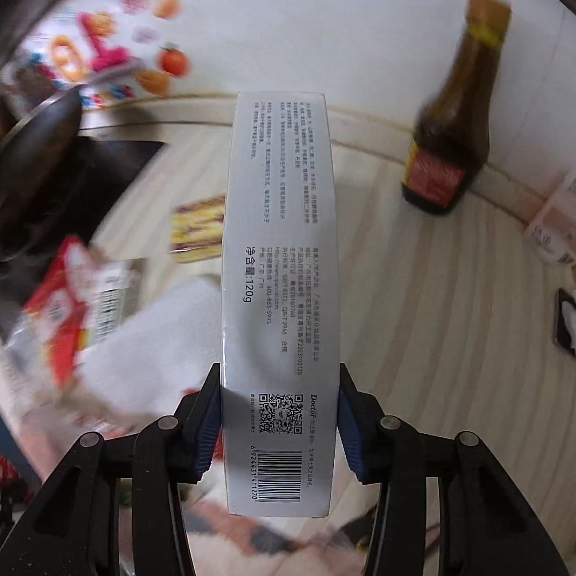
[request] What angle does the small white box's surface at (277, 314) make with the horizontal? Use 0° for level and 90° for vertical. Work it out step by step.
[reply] Normal (right, down, forward): [0.02, -0.13, -0.99]
Up: [-0.09, -0.36, -0.93]
Result: 15 degrees
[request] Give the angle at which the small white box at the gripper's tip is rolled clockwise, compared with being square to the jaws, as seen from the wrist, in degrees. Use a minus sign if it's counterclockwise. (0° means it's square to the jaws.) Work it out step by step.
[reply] Ends: upper (280, 92); lower (279, 517)
Axis, lower to upper (right, down, forward): [0.00, -0.99, 0.13]
Fingers: [-0.04, -0.22, 0.98]
Result: 0
